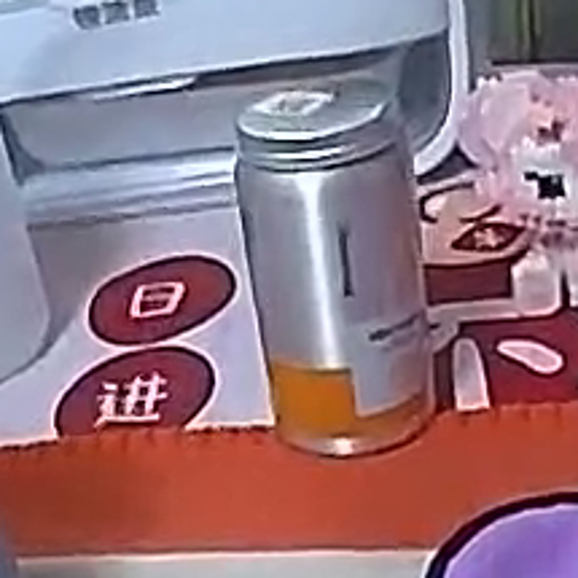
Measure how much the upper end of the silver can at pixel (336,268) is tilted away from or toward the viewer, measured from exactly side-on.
toward by 22 deg
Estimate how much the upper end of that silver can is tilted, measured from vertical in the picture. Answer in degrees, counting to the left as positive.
8
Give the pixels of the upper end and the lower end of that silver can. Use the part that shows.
(311,84) and (363,454)
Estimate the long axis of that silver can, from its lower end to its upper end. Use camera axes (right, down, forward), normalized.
x=-0.15, y=-0.91, z=-0.38
